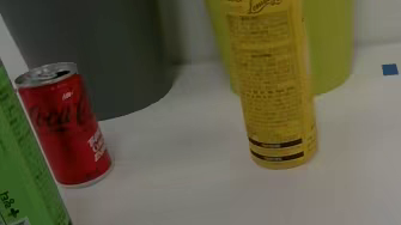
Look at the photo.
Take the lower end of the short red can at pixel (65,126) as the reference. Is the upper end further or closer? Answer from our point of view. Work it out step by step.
Ends: upper (40,67); lower (89,183)
Axis, lower to upper (right, down, forward): x=-0.23, y=-0.89, z=-0.39
Result: closer
